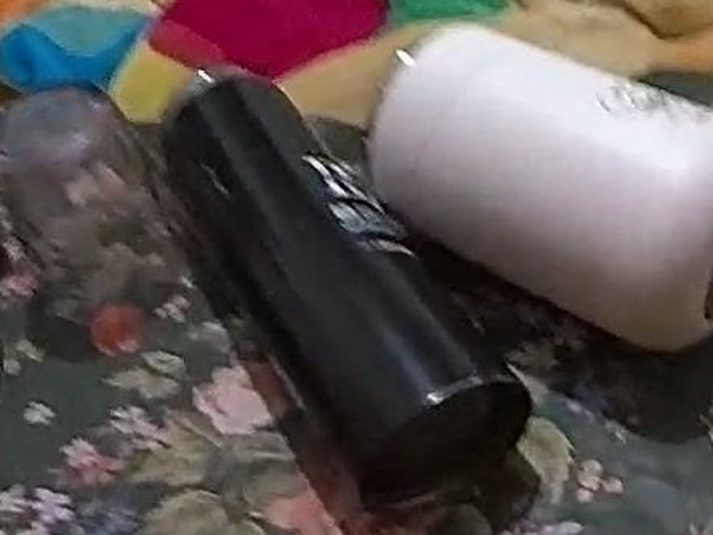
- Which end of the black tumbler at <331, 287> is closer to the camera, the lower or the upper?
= lower
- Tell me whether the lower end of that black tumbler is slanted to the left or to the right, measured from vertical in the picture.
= right
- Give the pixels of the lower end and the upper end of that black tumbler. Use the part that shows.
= <471, 486> and <199, 81>
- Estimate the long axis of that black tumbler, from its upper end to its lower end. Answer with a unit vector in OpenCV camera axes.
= [0.44, 0.63, -0.64]
